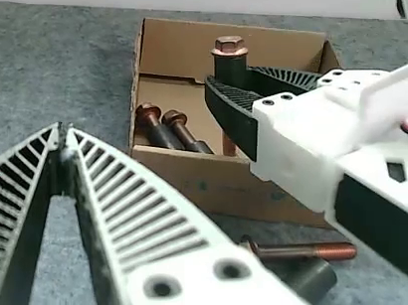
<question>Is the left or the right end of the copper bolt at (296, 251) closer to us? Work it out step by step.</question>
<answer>Ends: right (356, 250); left (241, 252)
Axis, left to right (right, down, forward): [0.92, 0.00, 0.39]
Result: Left</answer>
